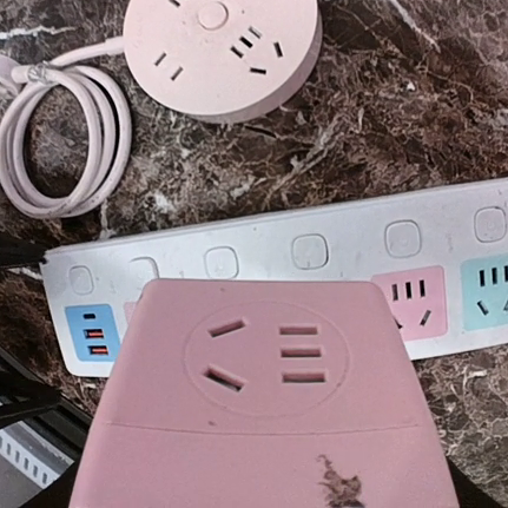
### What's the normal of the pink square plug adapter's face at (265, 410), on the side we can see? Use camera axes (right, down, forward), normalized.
x=0.02, y=-0.86, z=-0.51

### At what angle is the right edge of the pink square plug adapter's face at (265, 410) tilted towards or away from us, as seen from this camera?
Away by 2°

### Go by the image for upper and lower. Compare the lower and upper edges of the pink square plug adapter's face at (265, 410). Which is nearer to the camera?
Lower

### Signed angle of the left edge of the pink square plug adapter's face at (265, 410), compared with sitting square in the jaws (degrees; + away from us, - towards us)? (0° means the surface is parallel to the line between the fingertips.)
-2

